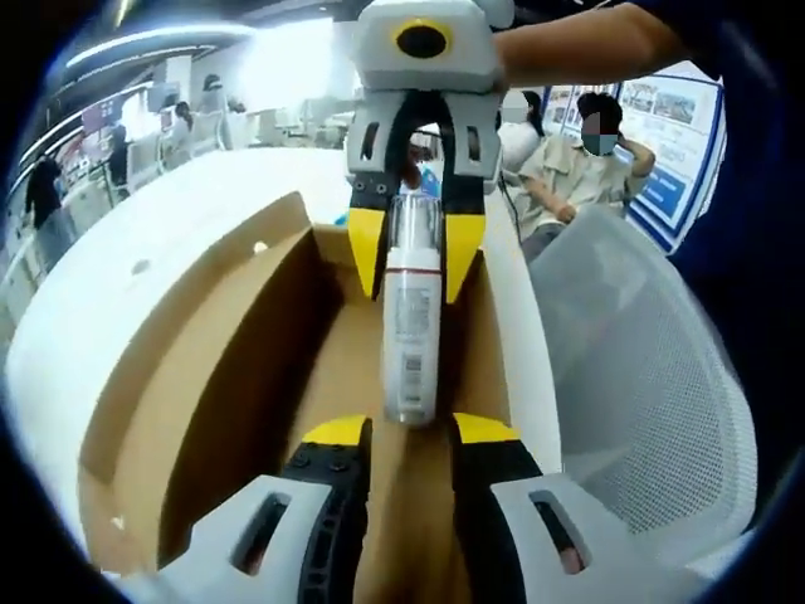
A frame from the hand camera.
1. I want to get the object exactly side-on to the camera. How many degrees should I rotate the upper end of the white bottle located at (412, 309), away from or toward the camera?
turn it 1° toward the camera
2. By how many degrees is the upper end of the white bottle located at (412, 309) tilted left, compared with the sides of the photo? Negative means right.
-2
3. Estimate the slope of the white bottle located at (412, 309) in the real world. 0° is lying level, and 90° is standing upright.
43°
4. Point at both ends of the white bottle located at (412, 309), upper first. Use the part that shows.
(417, 193) and (407, 425)
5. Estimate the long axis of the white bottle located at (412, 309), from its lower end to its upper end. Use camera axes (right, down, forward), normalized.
(0.04, -1.00, 0.04)
